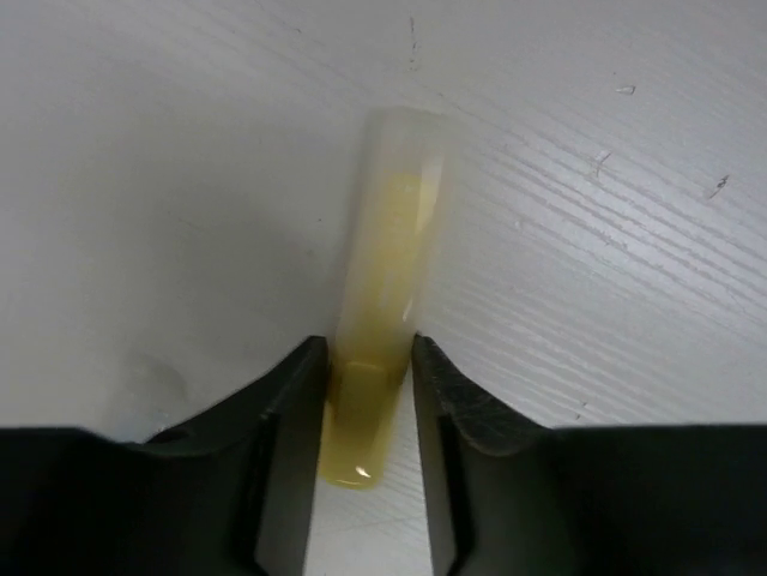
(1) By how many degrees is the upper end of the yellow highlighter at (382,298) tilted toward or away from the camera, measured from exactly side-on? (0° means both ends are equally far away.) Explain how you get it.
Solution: Ends: upper (422,112); lower (341,485)
Axis, lower to upper (right, down, forward): (0.21, -0.98, -0.05)
Result: toward by 5°
